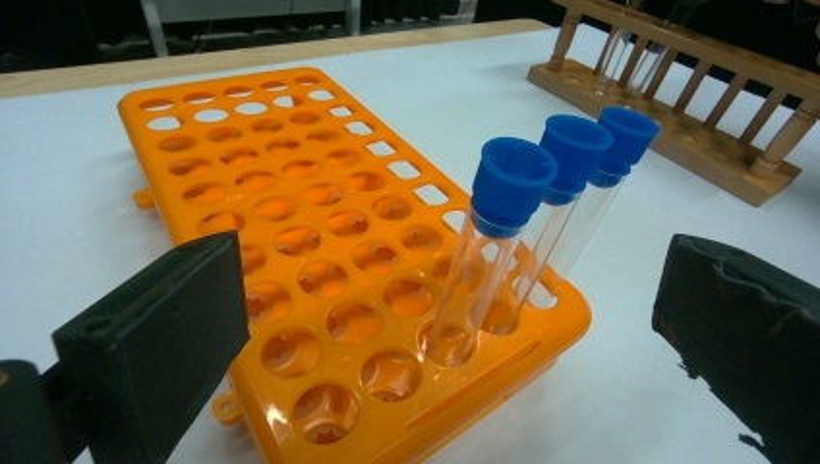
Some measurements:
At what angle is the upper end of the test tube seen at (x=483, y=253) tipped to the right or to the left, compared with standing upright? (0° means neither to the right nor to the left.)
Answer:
Right by 1°.
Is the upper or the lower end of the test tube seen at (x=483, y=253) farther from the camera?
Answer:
Lower.
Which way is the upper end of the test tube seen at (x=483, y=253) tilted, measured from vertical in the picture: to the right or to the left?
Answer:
Right.
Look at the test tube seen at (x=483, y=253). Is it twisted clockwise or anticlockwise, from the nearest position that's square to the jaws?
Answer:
Clockwise.
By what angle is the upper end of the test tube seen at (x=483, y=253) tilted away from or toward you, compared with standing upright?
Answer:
Toward by 1°.
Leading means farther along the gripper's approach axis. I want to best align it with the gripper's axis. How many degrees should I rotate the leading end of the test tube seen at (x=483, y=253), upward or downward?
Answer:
Turn it up by 64°.
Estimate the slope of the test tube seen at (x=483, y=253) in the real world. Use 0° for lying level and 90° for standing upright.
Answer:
89°.
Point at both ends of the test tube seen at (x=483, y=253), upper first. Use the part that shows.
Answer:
(x=525, y=140) and (x=441, y=365)
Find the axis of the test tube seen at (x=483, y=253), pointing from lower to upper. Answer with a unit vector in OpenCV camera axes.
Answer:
(0.13, -0.71, -0.69)
